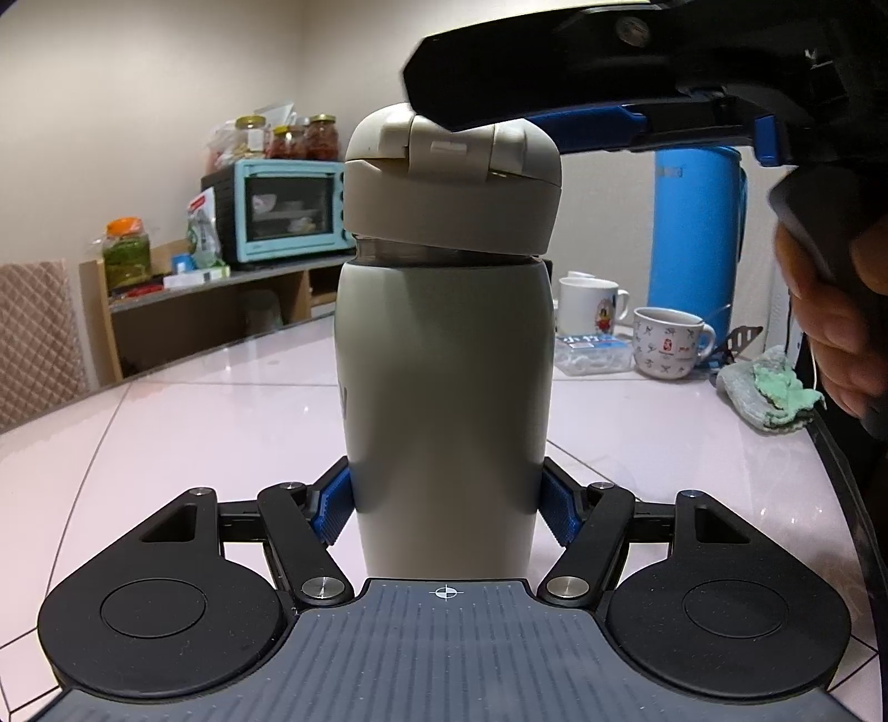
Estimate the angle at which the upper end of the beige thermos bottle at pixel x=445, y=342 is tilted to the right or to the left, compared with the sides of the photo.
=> 2° right
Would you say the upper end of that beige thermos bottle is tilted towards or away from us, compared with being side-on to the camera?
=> towards
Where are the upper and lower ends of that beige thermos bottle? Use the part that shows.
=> x=455, y=105 and x=434, y=580
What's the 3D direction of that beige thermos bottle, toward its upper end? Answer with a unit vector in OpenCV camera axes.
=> (0.04, -0.97, -0.25)
